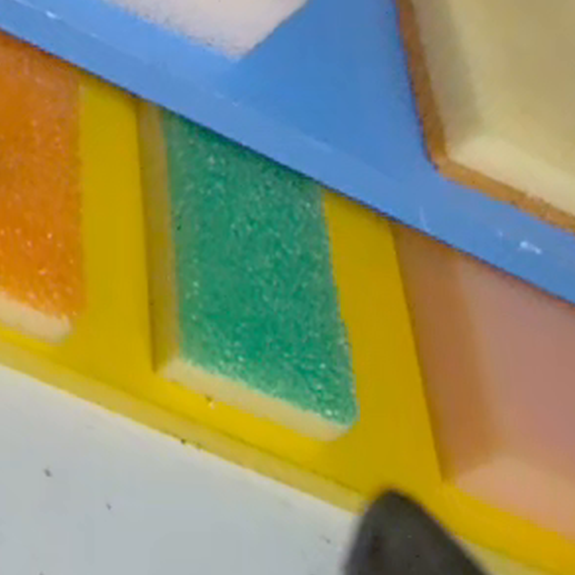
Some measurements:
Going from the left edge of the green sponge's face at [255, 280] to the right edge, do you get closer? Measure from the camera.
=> no
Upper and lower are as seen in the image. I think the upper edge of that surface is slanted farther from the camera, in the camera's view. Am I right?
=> yes
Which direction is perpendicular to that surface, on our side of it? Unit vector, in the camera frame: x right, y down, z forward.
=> (0.62, -0.44, -0.65)
